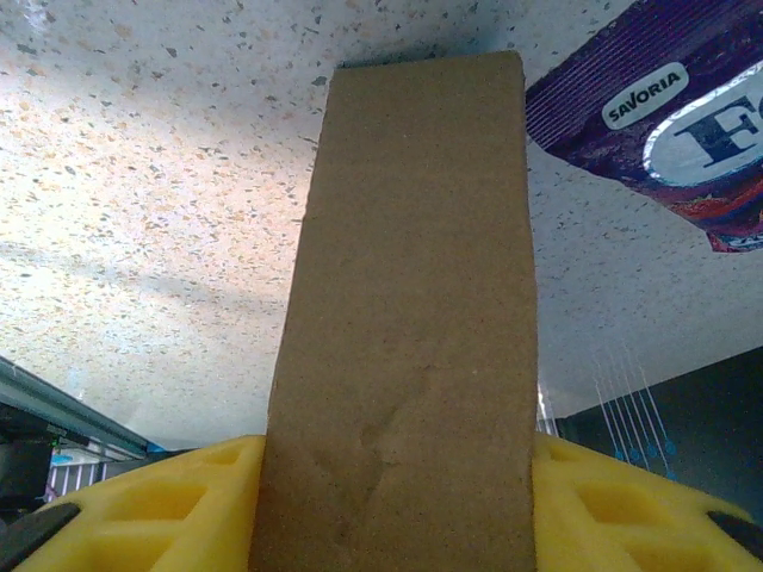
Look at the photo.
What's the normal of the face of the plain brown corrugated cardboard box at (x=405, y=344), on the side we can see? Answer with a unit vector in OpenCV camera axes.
x=-0.19, y=-0.38, z=-0.90

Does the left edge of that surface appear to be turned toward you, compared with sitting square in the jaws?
No.

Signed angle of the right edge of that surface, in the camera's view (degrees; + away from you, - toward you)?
-9

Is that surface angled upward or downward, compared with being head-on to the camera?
Up.

